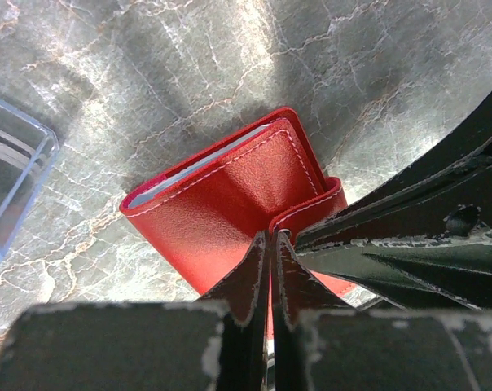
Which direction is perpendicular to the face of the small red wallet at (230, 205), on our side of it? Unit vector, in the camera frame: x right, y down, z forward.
x=0.22, y=0.46, z=-0.86
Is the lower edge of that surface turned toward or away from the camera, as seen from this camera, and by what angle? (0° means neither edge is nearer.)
Away by 29 degrees
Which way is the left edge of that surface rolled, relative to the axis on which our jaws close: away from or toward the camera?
Toward
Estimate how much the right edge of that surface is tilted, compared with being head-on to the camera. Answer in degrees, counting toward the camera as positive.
-12
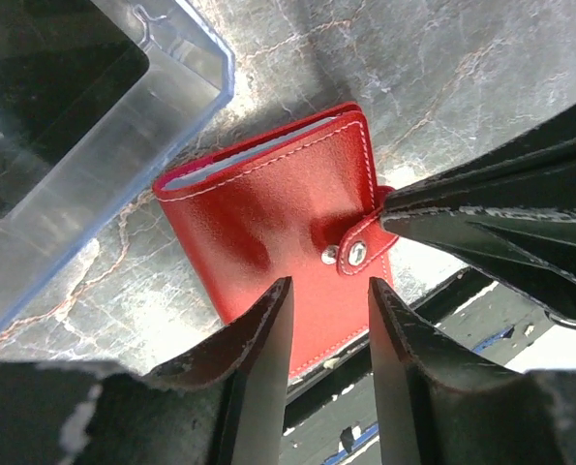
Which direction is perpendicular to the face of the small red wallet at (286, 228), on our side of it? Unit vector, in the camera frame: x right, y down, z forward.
x=0.39, y=0.45, z=-0.80
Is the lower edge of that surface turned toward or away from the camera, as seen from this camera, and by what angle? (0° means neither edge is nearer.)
Away by 28 degrees
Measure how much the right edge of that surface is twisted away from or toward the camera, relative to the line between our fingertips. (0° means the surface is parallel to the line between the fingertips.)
Away by 28 degrees
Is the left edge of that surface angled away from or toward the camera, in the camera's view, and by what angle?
Toward by 26 degrees
